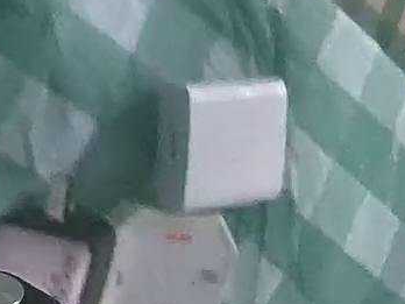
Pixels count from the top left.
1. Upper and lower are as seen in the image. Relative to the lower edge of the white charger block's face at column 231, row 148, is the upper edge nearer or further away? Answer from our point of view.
nearer
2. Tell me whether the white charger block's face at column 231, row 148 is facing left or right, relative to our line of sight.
right
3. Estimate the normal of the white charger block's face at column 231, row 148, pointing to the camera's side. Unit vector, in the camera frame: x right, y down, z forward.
(0.52, 0.15, -0.84)
